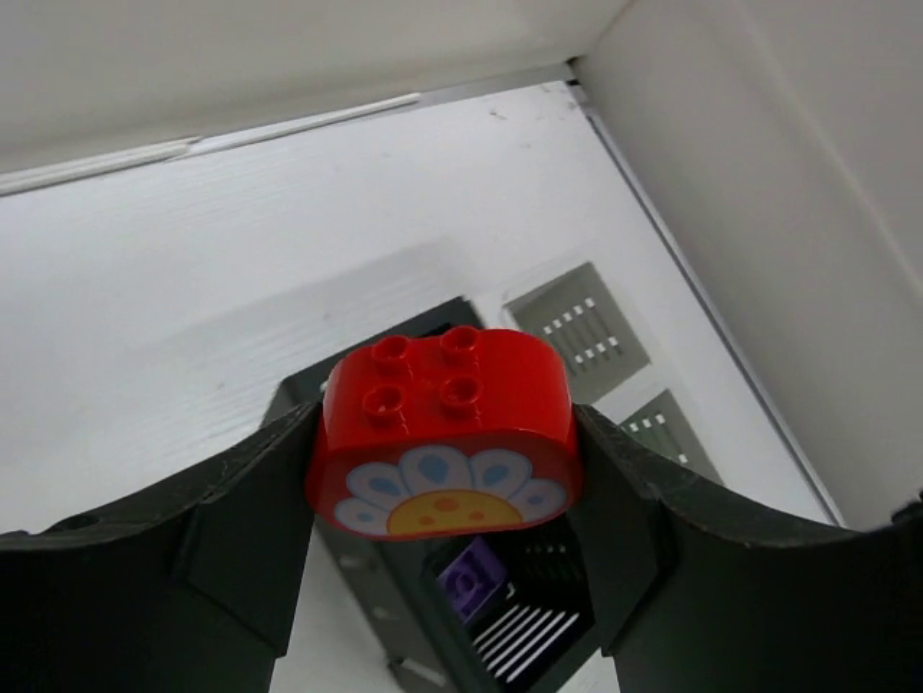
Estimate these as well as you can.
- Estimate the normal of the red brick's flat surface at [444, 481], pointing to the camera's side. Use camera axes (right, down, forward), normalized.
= [0.01, 0.69, -0.72]
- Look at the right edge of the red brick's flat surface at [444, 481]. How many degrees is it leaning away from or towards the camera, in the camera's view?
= 0°.
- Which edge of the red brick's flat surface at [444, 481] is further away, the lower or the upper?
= The lower edge.
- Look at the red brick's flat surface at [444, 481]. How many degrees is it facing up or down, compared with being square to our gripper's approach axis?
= 6° up.
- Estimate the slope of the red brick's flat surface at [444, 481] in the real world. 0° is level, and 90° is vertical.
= 66°.
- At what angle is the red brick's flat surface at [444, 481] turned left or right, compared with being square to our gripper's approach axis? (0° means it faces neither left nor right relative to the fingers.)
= 1° right.
